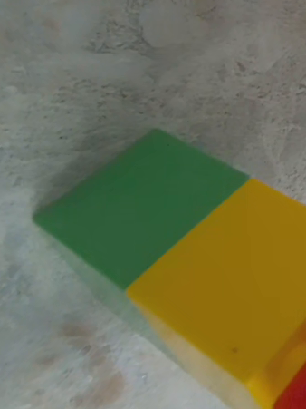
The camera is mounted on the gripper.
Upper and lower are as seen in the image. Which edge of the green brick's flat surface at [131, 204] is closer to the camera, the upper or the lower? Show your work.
Normal (right, down, forward): x=-0.46, y=-0.64, z=-0.62
Result: lower

